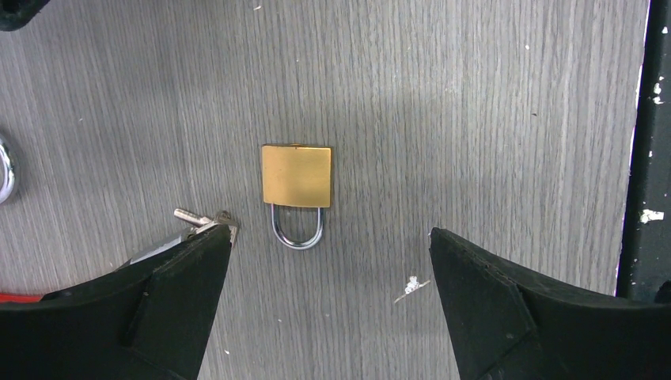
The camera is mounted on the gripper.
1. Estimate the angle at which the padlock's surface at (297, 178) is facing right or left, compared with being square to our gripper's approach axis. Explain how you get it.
Normal (right, down, forward): [-0.17, 0.22, -0.96]
Fingers: [0.00, -0.76, 0.65]
Result: left by 13°
